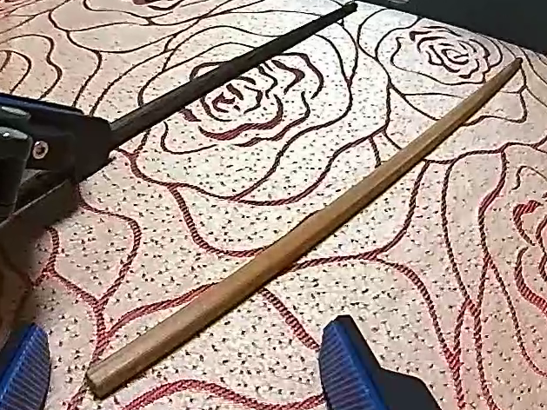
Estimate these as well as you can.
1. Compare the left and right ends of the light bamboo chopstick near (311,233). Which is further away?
the right end
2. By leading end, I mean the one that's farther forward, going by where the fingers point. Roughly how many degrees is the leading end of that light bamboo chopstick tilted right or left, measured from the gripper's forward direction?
right by 54°
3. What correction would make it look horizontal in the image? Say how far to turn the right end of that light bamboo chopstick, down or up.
turn it down by 37°
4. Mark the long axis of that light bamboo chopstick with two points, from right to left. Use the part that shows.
(521,64) and (88,388)
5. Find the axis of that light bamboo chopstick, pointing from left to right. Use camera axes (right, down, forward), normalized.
x=0.68, y=-0.44, z=0.58
